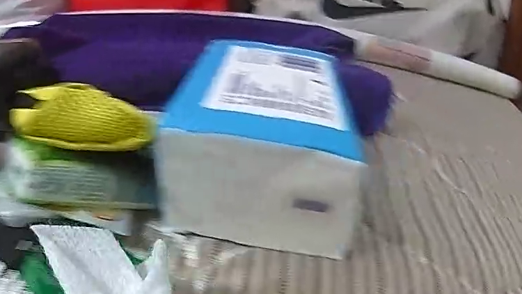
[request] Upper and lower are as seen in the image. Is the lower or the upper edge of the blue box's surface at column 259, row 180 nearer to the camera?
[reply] upper
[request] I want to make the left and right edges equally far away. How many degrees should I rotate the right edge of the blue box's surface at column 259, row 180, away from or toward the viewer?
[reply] turn it 6° away from the viewer
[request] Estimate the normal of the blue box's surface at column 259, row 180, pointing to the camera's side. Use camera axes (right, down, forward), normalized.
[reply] [-0.08, 0.46, -0.88]
